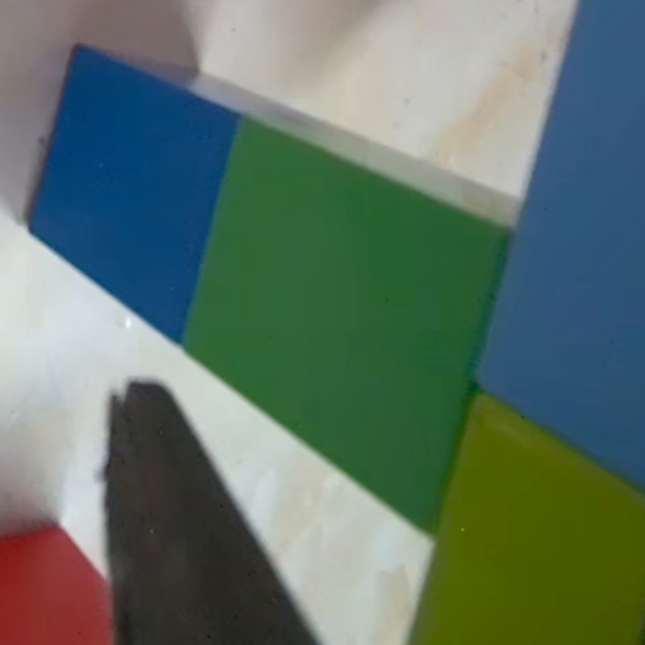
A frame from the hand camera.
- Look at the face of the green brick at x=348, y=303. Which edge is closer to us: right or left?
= the right edge
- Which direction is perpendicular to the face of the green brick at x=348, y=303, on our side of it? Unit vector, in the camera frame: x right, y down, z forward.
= [-0.62, 0.07, -0.78]
